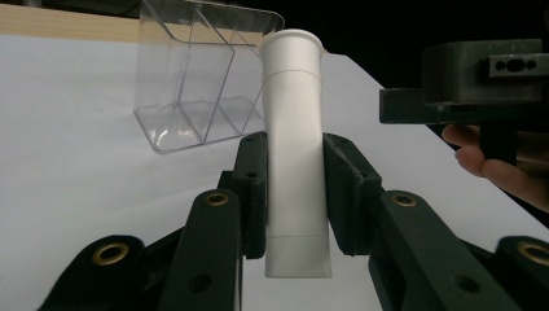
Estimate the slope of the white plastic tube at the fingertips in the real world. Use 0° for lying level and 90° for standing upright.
31°
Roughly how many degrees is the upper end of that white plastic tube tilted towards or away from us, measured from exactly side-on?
away from us by 14°
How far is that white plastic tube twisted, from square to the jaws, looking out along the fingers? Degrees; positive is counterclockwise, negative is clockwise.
1
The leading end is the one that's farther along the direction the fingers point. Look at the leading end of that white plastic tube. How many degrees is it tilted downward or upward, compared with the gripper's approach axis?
upward by 61°
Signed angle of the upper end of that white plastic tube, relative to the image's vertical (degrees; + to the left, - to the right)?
2
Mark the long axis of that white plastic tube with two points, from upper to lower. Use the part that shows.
[293, 29] and [301, 277]
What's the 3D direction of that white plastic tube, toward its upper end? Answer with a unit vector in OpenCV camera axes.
(-0.01, -0.98, 0.20)
